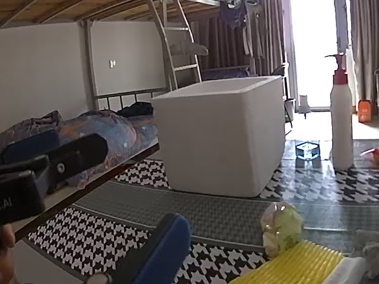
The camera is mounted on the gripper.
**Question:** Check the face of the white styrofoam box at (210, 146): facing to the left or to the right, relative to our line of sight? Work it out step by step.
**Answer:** Normal (right, down, forward): [-0.53, 0.34, -0.78]
Result: to the left

